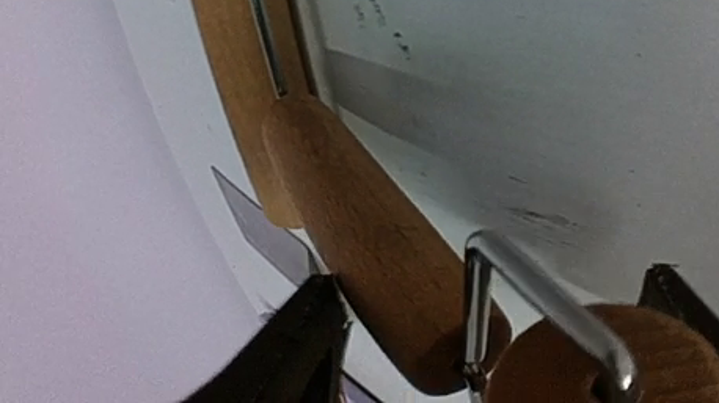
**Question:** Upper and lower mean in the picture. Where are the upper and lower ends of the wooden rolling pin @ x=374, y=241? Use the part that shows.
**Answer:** x=289, y=94 and x=471, y=381

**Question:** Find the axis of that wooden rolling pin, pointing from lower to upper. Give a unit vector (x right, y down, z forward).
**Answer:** x=-0.37, y=-0.60, z=0.71

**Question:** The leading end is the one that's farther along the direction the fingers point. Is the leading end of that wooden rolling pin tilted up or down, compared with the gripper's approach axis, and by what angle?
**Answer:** Down by 1°

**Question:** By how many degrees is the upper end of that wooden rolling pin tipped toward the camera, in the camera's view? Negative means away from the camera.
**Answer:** -46

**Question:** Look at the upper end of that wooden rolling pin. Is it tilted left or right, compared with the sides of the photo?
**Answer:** Left

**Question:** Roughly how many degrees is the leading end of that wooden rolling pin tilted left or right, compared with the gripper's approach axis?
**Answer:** Left by 33°

